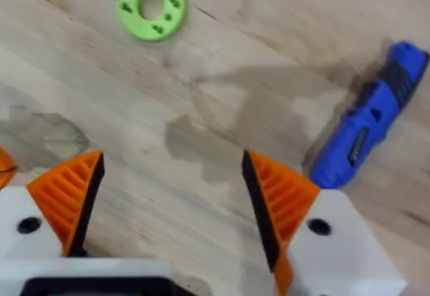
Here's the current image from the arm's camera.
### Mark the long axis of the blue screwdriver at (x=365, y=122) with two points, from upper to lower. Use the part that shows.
(x=421, y=46) and (x=318, y=185)

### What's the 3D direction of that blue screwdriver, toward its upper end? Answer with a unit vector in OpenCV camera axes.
[0.53, -0.84, -0.13]

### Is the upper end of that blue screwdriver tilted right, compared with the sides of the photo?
Yes.

